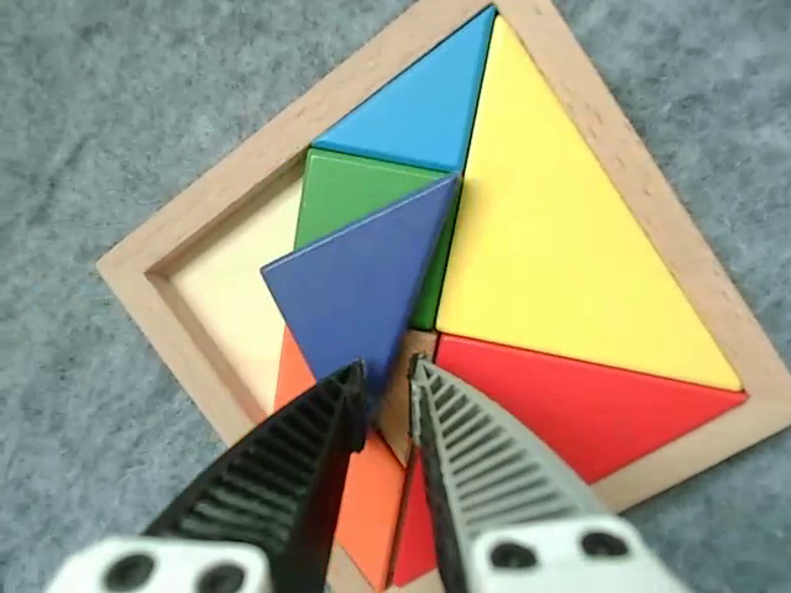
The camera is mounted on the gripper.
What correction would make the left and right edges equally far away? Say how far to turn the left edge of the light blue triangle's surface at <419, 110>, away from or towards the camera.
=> turn it towards the camera by 8°
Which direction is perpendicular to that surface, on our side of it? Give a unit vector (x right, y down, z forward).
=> x=-0.17, y=0.13, z=-0.98
